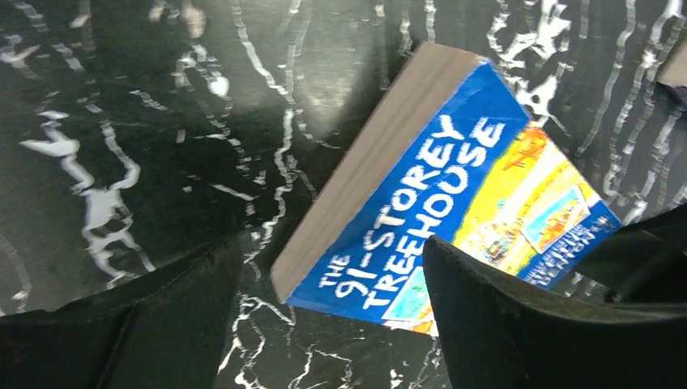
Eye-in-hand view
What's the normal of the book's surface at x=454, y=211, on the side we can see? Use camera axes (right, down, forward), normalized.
(0.38, 0.52, -0.77)
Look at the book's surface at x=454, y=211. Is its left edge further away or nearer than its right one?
nearer
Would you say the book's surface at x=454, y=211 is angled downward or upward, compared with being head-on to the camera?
downward
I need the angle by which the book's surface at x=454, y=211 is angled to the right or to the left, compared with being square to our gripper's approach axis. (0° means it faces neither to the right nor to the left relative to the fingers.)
to the right by 22 degrees
